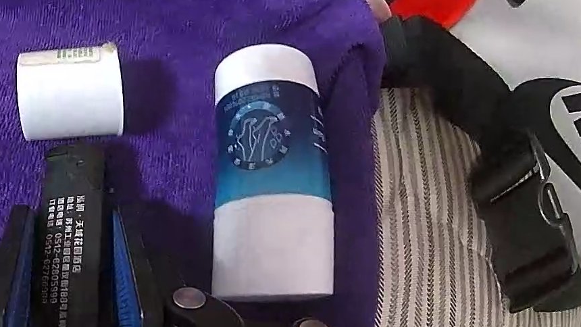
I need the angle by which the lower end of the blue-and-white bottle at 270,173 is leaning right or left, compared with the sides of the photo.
right by 3°
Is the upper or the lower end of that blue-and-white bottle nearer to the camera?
lower
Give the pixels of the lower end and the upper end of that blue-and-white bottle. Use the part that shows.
270,301 and 258,44
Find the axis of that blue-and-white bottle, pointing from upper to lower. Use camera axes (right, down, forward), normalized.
x=0.08, y=0.92, z=-0.38
